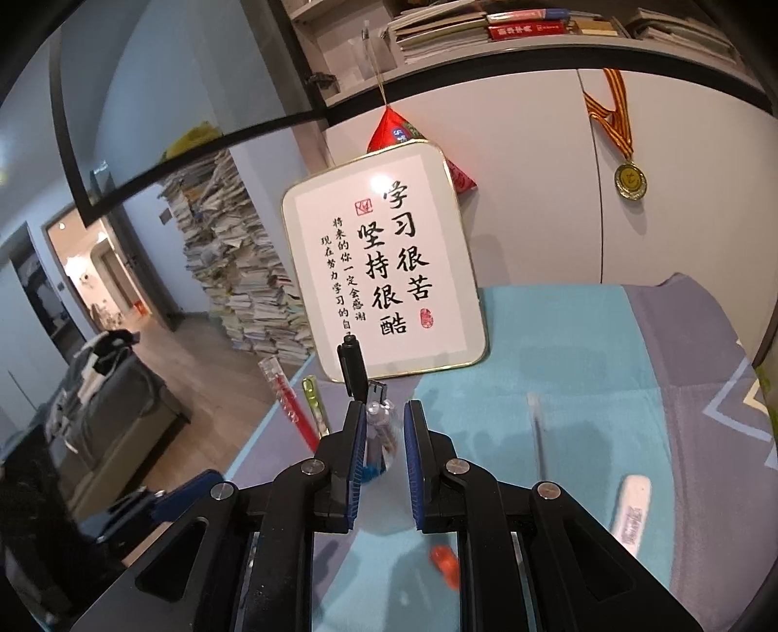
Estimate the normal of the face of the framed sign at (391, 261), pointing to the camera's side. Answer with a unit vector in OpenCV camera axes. x=-0.25, y=0.18, z=-0.95
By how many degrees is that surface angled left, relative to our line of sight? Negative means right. 14
